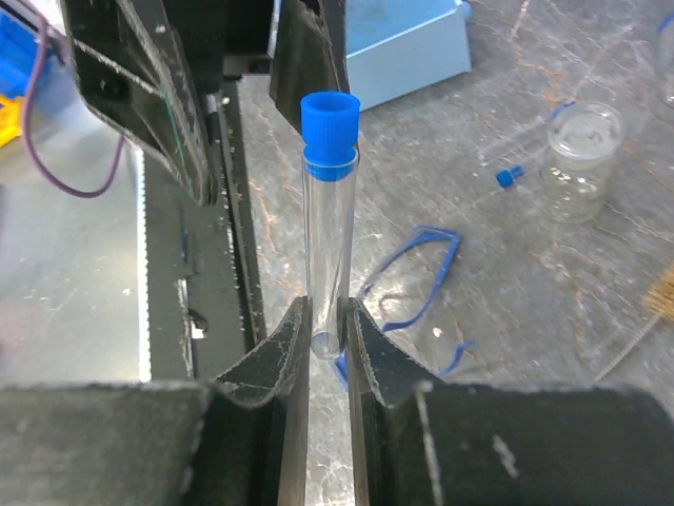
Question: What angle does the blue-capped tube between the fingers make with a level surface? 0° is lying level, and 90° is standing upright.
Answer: 54°.

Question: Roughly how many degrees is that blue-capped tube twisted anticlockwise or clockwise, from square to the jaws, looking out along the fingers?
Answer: 1° clockwise.

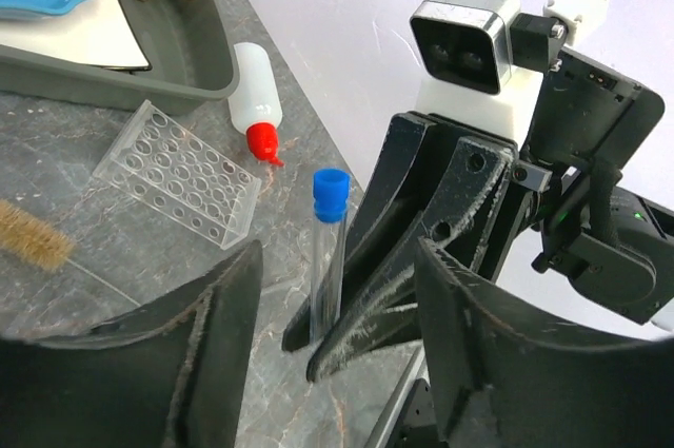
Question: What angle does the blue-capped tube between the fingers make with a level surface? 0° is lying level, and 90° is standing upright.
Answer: 44°.

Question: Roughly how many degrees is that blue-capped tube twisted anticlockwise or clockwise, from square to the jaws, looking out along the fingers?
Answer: 4° clockwise.

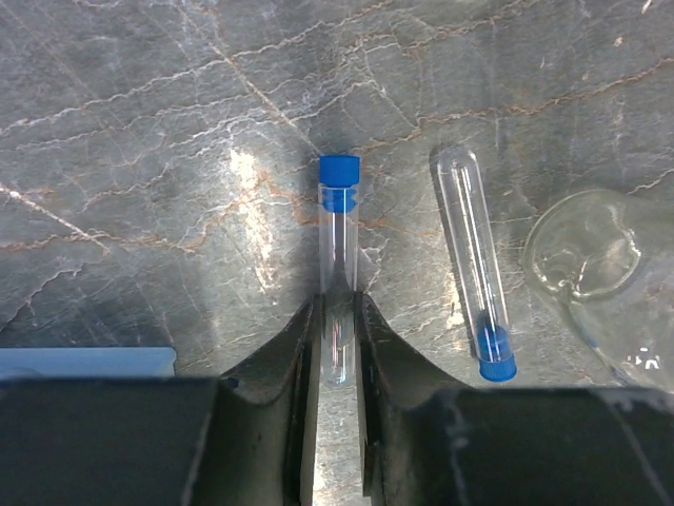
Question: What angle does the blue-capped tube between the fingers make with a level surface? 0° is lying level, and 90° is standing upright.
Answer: 3°.

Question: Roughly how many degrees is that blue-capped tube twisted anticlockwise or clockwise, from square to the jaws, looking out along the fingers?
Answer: 0°.

